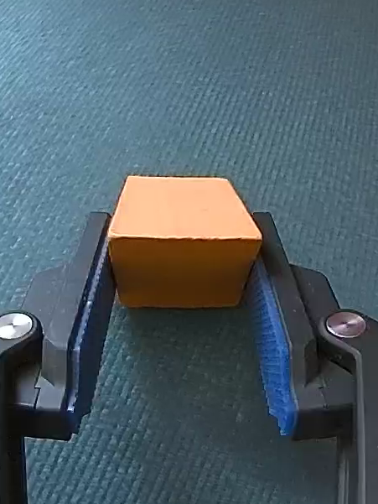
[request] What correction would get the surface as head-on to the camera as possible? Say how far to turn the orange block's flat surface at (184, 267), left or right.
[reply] turn it right by 2°
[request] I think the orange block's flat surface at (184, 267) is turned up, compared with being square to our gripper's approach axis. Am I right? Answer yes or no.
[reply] no
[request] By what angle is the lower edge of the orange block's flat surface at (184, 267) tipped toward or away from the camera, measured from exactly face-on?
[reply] away by 58°
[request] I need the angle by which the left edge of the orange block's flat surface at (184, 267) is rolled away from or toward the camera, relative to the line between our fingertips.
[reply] away by 1°
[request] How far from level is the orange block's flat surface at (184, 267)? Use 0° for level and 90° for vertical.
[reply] 81°
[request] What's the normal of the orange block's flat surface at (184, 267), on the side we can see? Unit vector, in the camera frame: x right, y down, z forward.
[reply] x=-0.01, y=0.83, z=-0.56
